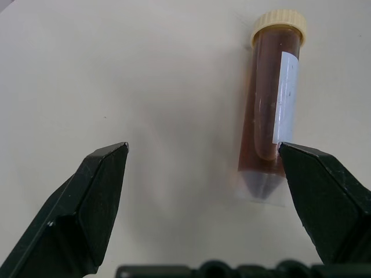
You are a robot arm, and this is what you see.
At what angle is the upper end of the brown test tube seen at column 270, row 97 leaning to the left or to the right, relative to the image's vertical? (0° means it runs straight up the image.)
8 deg to the right.
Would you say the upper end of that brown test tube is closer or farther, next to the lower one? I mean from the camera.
Farther.
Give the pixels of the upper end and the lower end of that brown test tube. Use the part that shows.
column 281, row 9 and column 259, row 174
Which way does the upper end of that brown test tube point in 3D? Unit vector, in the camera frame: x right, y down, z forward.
[0.20, -0.96, 0.20]
